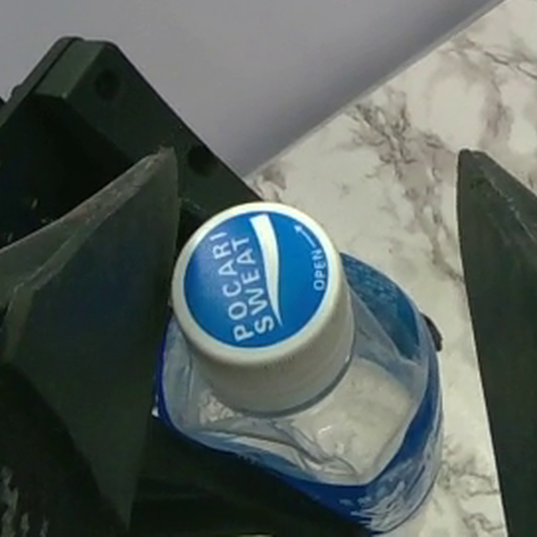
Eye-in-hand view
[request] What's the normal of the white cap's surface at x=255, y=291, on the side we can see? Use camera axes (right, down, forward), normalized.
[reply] (-0.15, -0.41, -0.90)
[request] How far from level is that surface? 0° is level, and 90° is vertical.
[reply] 14°
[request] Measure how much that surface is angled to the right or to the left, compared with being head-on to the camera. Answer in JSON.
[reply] {"direction": "left", "degrees": 10}
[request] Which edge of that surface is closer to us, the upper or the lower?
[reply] Lower
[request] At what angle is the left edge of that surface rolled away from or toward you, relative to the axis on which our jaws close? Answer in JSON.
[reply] {"direction": "away", "degrees": 3}
